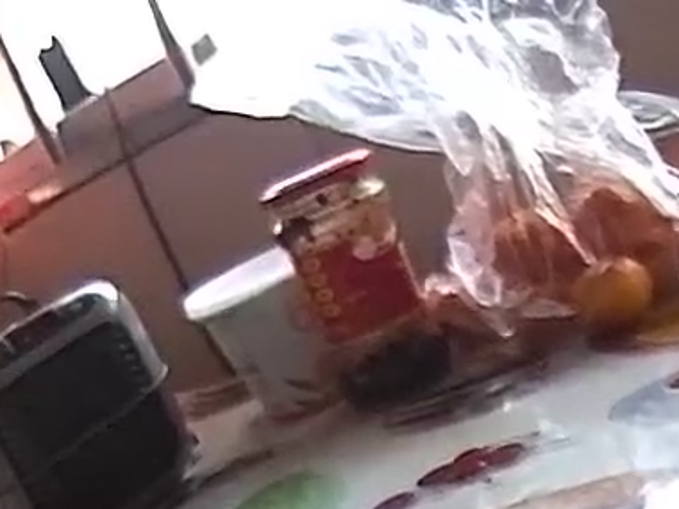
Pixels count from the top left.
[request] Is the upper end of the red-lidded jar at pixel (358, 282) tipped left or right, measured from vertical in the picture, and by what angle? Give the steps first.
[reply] Ends: upper (316, 165); lower (403, 400)
Result: Left by 20 degrees.
